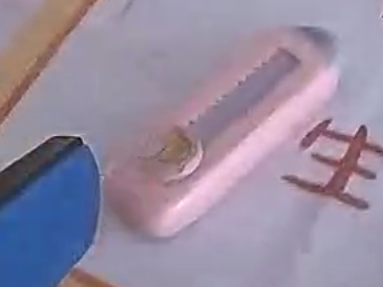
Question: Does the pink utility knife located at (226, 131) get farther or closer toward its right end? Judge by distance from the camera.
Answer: farther

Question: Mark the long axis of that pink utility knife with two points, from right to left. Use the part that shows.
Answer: (328, 35) and (123, 225)

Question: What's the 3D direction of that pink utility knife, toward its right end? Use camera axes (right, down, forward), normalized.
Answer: (0.68, -0.63, 0.37)

